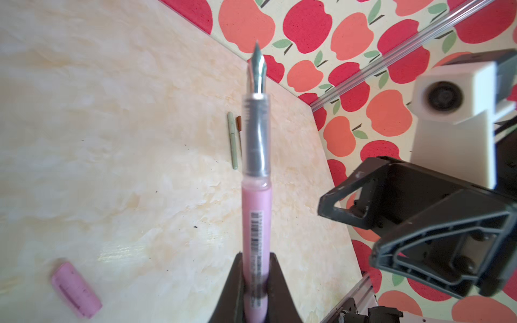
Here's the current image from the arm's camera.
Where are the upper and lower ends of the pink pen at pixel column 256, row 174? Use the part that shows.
column 255, row 42 and column 256, row 322
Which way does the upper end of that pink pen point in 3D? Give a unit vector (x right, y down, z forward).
[0.00, -0.98, -0.20]
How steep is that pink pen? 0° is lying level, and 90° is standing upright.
28°
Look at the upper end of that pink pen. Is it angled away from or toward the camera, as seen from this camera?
Toward
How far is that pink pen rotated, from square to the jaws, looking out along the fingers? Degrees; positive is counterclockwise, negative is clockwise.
0
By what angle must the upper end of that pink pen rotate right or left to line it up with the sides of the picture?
0°
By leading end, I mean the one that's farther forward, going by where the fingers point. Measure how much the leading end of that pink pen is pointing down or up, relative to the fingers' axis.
74° up
